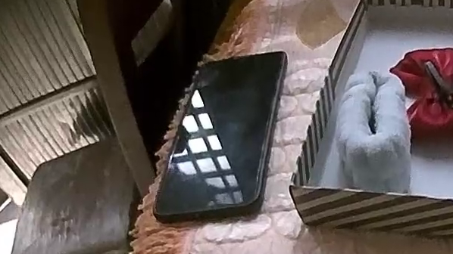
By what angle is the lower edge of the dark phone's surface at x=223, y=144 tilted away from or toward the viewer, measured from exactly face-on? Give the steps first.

Normal (right, down, forward): (-0.31, -0.70, -0.64)
Result: 45° toward

